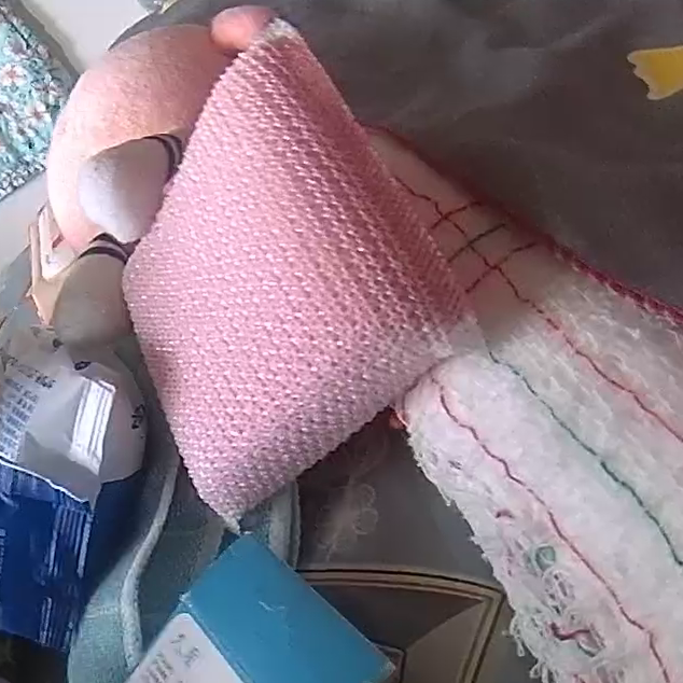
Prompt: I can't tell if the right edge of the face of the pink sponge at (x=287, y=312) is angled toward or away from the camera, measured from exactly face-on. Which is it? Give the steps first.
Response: Normal (right, down, forward): [-0.57, 0.17, -0.80]
Result: toward

